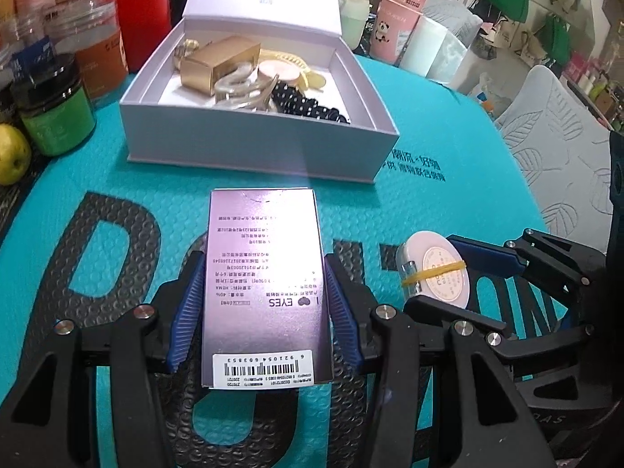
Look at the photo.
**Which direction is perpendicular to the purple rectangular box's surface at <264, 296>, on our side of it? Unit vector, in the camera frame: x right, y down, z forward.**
(0.19, -0.42, -0.89)

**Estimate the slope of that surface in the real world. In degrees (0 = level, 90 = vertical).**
8°

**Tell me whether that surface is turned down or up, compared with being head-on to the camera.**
up

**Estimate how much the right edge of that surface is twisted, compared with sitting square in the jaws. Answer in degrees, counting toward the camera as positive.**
-1

